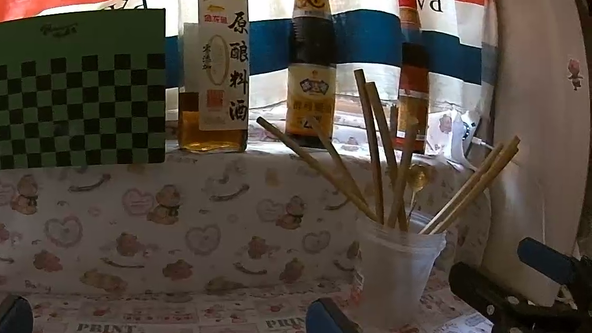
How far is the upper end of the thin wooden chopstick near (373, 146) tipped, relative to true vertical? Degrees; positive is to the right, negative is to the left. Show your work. Ends: upper (357, 69); lower (381, 224)
Axis, lower to upper (right, down, forward): x=-0.23, y=-0.89, z=-0.41
Up: x=0.09, y=-0.98, z=-0.15
Result: -14
